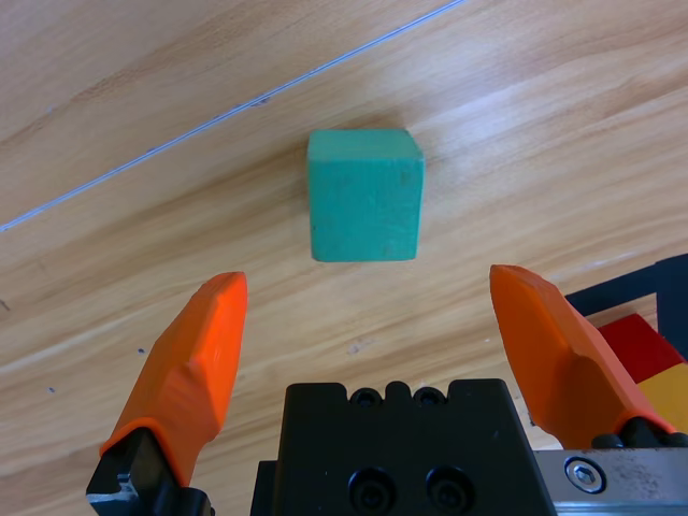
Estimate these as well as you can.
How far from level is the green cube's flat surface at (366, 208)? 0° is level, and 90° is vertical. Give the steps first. Normal (right, down, forward): (0.02, 0.50, -0.87)
Up: (0.04, 0.51, -0.86)
Result: 1°.
